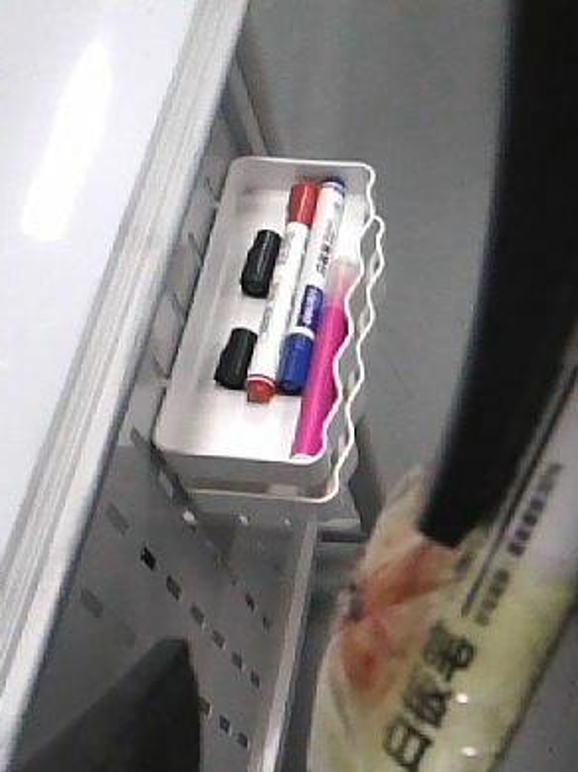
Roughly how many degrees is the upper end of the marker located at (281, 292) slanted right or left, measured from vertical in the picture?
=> right by 13 degrees
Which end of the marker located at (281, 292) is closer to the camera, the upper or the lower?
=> lower
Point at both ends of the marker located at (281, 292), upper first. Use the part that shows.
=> (308, 180) and (255, 402)
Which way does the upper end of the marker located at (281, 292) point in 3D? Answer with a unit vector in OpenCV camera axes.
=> (0.18, -0.82, 0.54)
